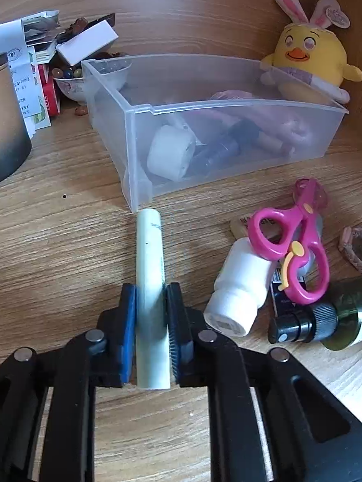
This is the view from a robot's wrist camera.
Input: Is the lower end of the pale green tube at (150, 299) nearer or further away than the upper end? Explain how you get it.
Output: Ends: lower (154, 390); upper (147, 208)
Axis, upper to lower (right, down, forward): (0.11, 0.84, -0.54)
Result: nearer
